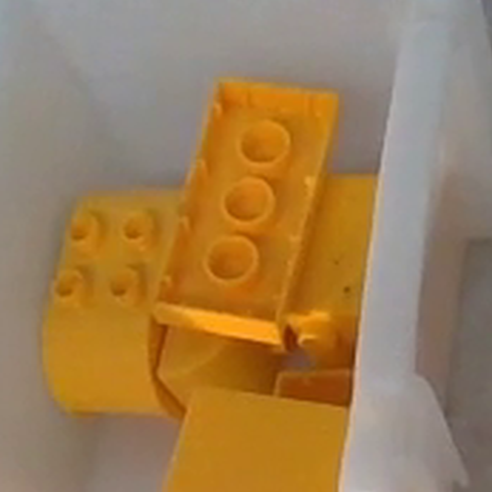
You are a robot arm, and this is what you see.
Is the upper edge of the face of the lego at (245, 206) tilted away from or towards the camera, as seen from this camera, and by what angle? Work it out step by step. Normal (right, down, forward): [-0.22, -0.52, -0.83]
Result: Away from the camera by 34 degrees.
